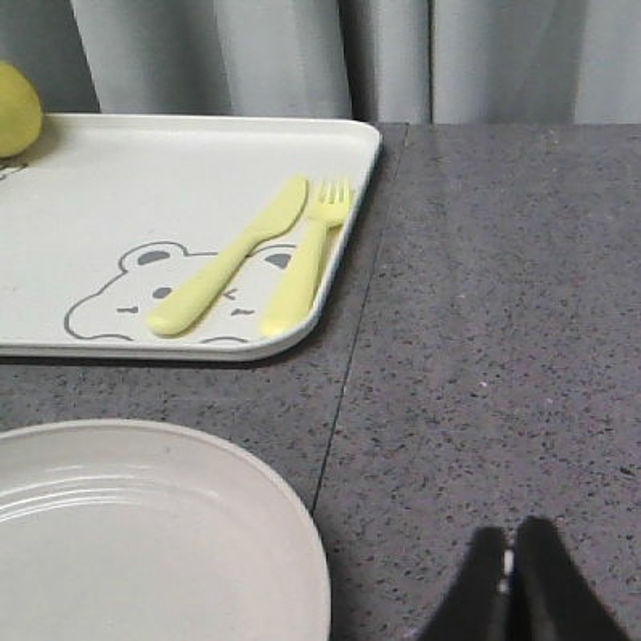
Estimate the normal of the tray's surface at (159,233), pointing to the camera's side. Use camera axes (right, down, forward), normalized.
(-0.14, -0.81, -0.57)

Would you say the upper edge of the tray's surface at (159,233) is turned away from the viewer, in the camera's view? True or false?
True.

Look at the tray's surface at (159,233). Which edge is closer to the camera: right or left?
Right.

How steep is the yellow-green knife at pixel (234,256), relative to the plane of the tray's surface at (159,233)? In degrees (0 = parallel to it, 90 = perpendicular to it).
2 deg.

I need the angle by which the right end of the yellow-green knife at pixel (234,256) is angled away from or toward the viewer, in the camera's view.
Away by 49 deg.

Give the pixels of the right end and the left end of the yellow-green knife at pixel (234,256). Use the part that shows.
(310,183) and (155,332)

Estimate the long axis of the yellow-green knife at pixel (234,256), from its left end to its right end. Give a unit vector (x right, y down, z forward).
(0.39, -0.54, 0.74)

